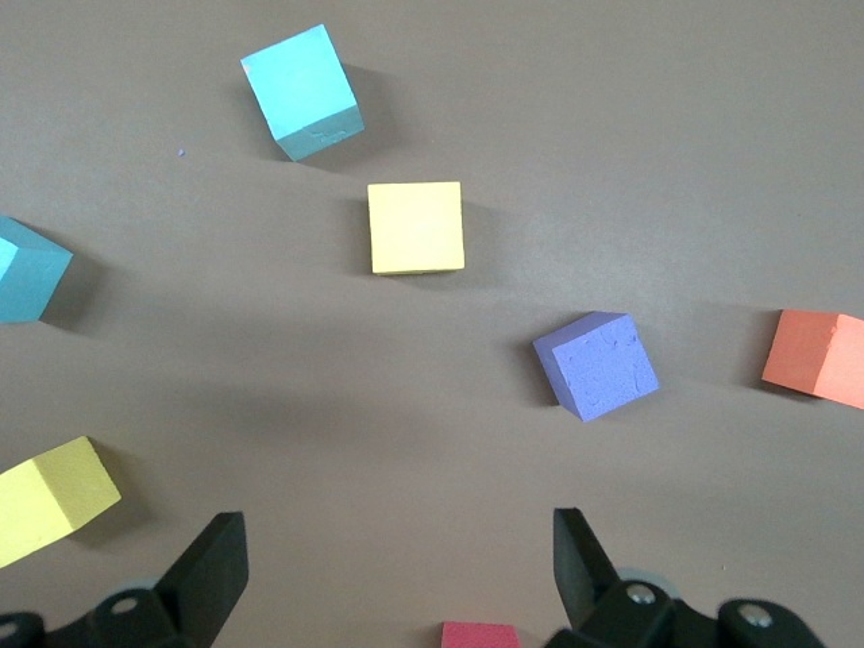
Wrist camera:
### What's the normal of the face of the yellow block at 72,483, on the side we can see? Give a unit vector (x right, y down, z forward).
(0.89, -0.46, 0.00)

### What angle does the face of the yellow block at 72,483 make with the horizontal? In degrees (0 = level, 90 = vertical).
90 degrees

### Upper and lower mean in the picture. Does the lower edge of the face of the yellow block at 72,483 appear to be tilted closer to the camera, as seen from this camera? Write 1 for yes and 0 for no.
1

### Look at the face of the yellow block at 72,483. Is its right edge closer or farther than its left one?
farther

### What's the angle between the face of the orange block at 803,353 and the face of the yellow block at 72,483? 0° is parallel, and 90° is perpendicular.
43 degrees

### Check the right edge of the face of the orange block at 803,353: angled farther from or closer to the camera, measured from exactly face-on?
closer to the camera

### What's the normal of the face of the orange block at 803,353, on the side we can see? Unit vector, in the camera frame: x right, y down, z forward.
(-0.96, -0.27, -0.03)

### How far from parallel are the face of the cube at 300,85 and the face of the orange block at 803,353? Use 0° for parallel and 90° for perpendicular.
89 degrees

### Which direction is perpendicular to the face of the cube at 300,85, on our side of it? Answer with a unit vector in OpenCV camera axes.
(0.03, 0.06, -1.00)

